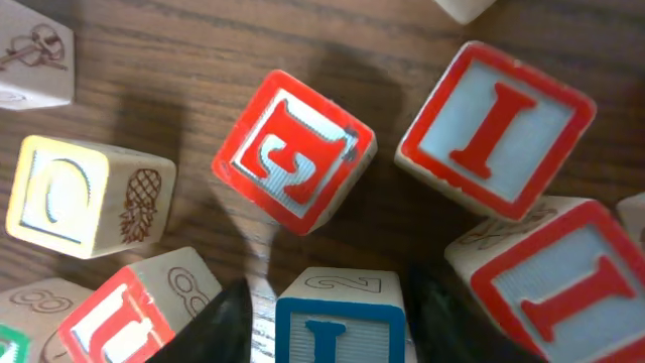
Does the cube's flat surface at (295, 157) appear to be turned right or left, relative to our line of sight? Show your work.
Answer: Normal (right, down, forward): (-0.18, -0.01, -0.98)
Result: left
